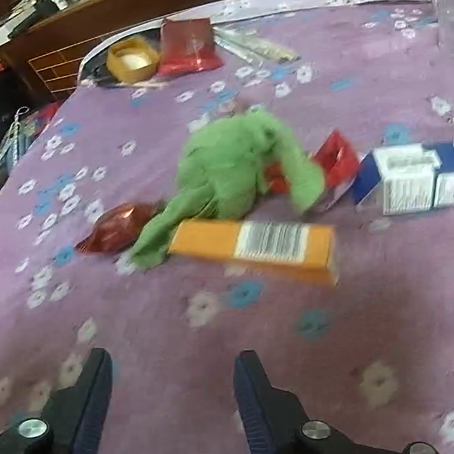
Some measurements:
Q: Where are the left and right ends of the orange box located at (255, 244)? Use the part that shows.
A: (170, 234) and (340, 256)
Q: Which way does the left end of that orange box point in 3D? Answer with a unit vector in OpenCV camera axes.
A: (-0.88, -0.09, 0.47)
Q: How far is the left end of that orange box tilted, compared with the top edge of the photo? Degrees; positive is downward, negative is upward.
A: -7
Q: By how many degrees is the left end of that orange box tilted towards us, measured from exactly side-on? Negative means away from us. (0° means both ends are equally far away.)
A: -25
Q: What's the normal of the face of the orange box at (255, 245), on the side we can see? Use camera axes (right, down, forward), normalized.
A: (-0.41, -0.41, -0.82)
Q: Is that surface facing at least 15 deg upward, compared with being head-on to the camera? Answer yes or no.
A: Yes.
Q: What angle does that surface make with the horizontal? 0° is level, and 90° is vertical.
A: 14 deg.
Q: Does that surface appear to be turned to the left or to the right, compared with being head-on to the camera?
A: Left.
